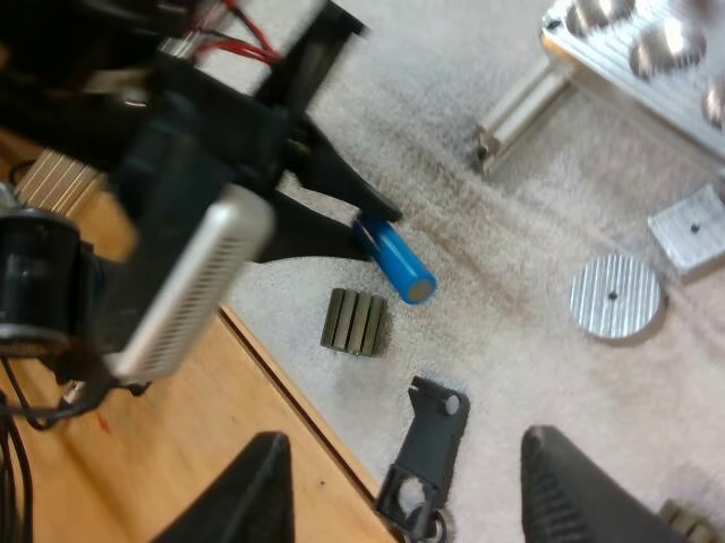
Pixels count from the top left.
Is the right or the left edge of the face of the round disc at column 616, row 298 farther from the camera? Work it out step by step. Normal (right, down, forward): x=-0.48, y=-0.31, z=-0.82
Result: left
